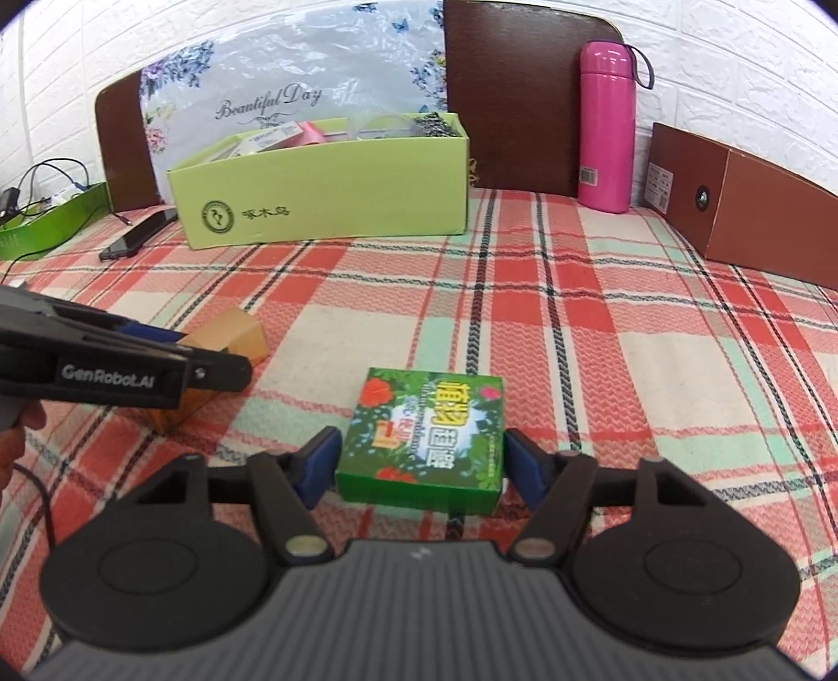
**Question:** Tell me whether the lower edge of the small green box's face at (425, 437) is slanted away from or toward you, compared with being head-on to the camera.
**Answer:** toward

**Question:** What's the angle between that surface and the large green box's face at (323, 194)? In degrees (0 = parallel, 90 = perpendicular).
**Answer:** 88 degrees

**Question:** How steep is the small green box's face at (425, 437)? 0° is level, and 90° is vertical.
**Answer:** 2 degrees

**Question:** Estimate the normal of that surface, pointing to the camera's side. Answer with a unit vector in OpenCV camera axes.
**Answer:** [-0.05, -0.77, -0.64]

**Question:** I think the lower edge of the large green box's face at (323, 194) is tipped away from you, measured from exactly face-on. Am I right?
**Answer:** yes

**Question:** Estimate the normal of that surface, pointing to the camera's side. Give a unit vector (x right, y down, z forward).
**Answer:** [-0.03, 0.66, -0.75]

